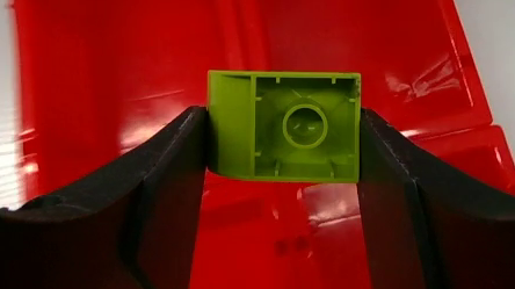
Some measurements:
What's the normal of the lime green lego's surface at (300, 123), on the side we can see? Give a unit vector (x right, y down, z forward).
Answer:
x=0.03, y=0.18, z=-0.98
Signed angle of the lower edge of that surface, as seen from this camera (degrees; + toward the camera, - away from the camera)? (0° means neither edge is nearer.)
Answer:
-8
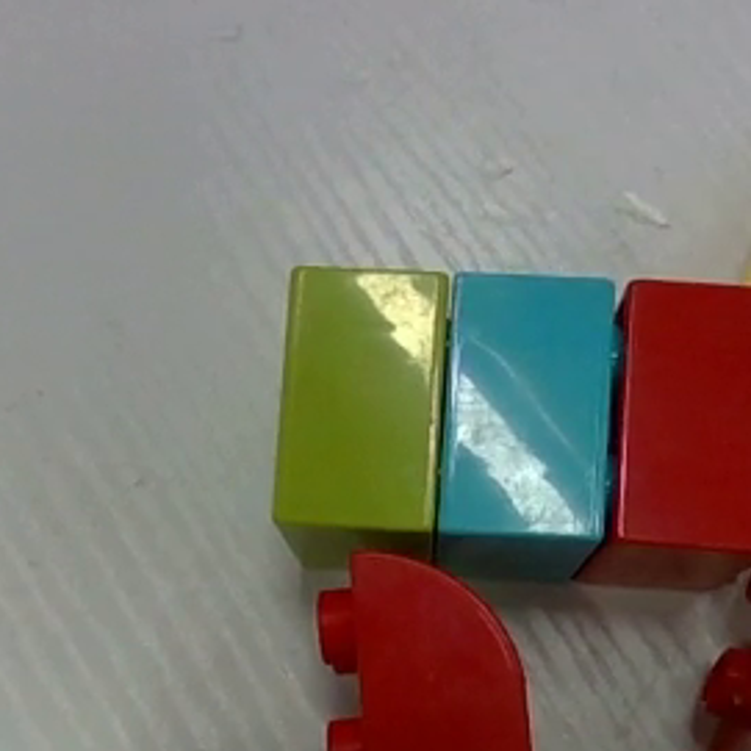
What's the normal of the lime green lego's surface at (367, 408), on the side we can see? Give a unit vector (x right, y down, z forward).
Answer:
x=-0.04, y=-0.32, z=-0.95
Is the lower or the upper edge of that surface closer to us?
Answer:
lower
